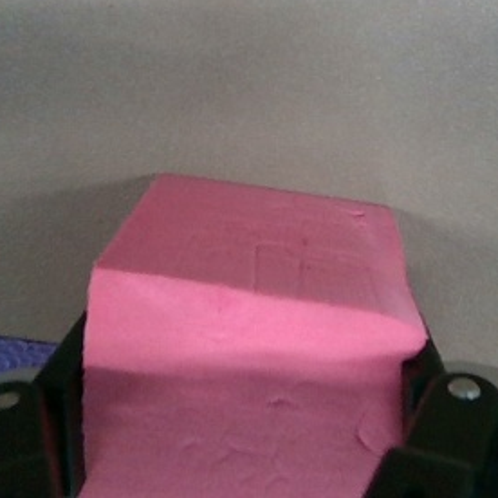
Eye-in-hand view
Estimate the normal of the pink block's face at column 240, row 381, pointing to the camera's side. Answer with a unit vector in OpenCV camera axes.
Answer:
x=-0.03, y=0.32, z=-0.95
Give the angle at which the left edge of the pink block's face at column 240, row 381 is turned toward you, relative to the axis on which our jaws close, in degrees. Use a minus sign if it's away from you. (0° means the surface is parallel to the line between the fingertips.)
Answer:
2
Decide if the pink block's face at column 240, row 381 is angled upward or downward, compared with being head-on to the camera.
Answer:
Down
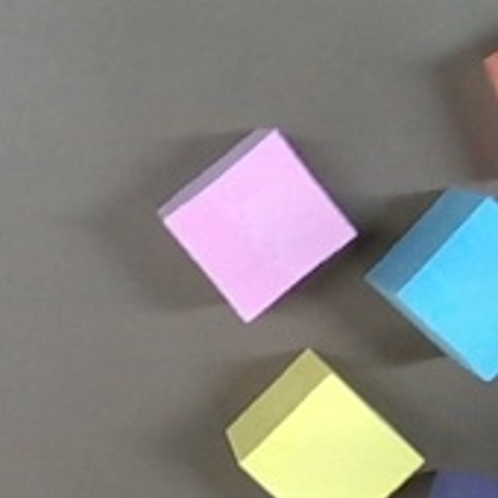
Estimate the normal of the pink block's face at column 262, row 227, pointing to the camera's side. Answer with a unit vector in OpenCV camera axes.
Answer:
x=0.15, y=0.10, z=-0.98
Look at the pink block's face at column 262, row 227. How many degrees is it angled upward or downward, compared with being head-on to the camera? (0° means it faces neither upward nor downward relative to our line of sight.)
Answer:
Down by 4 degrees
